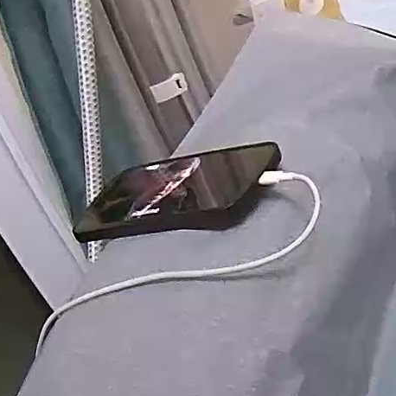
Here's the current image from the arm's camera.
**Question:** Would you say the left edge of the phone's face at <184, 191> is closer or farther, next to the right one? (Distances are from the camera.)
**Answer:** farther

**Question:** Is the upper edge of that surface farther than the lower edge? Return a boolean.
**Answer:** true

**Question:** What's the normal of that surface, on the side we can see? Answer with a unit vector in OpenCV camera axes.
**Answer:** (-0.43, -0.79, -0.44)

